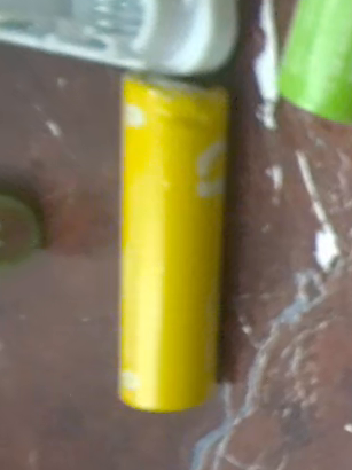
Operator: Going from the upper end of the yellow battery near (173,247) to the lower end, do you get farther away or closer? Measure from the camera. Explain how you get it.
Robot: Ends: lower (169,410); upper (177,82)
Axis, upper to lower (right, down, forward): [-0.04, 0.95, 0.30]
Result: farther away
